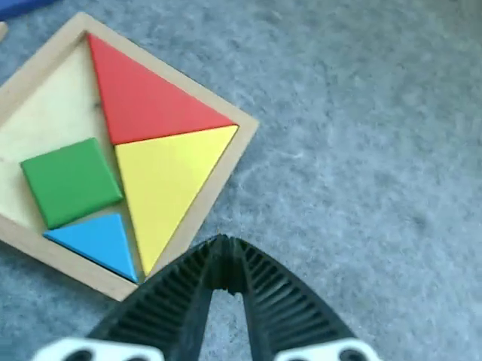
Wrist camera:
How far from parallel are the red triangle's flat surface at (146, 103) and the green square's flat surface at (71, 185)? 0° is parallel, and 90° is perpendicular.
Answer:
2 degrees
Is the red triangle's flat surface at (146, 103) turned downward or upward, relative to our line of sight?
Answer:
Up
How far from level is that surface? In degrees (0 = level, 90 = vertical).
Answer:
1 degree
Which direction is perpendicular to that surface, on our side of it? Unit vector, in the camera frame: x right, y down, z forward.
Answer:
x=0.28, y=-0.31, z=-0.91
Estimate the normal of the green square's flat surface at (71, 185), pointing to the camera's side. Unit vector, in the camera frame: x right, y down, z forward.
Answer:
x=0.26, y=-0.28, z=-0.92
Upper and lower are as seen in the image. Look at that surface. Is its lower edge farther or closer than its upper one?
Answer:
Closer
